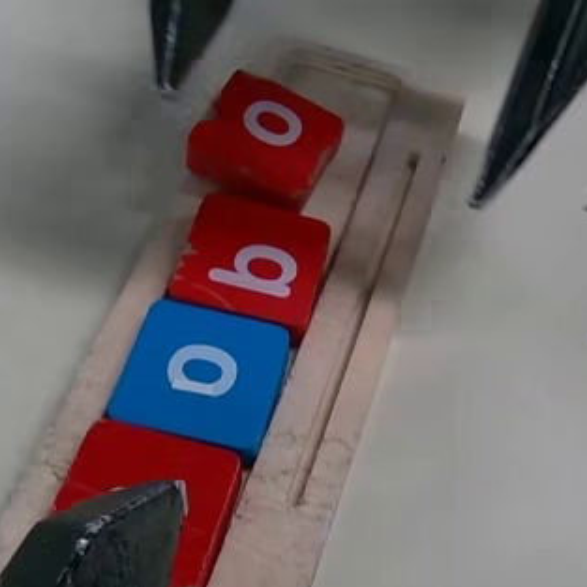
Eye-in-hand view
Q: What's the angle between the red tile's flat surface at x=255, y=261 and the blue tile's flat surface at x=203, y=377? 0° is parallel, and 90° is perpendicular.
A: 1°
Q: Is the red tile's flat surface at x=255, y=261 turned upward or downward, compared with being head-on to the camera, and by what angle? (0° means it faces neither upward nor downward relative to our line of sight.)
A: 39° up
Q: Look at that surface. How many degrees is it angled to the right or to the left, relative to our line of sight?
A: 3° right
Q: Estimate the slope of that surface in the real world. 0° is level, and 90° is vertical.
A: 4°
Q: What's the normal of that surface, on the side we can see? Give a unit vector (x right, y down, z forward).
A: x=0.08, y=-0.59, z=-0.80
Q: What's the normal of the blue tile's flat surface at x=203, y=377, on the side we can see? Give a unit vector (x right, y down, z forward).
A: x=0.06, y=-0.60, z=-0.80
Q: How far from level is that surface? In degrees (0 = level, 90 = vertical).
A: 2°
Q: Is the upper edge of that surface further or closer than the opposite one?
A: Further
